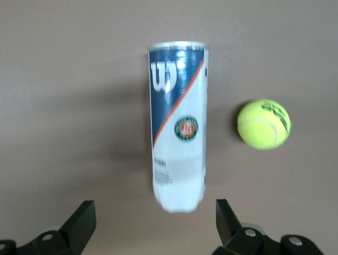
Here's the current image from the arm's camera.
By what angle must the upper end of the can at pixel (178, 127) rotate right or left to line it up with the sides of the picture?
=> 0°
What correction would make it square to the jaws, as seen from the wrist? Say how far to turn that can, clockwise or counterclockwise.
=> 0°
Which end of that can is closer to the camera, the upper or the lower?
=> The upper end
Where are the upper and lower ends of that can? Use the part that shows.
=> (178, 41) and (177, 212)
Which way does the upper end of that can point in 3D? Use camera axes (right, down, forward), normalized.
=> (-0.01, -0.96, -0.27)
